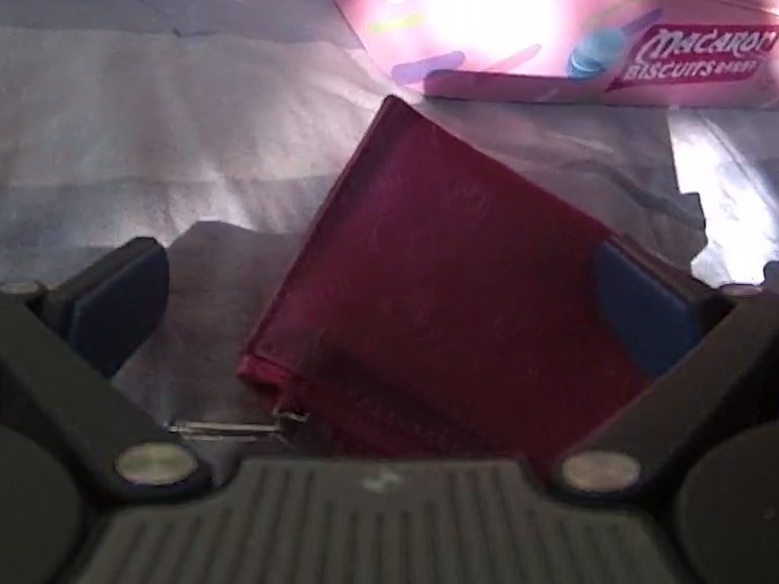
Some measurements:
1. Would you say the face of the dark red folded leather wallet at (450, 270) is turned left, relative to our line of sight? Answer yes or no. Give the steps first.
Normal (right, down, forward): [0.11, 0.06, -0.99]
Result: No
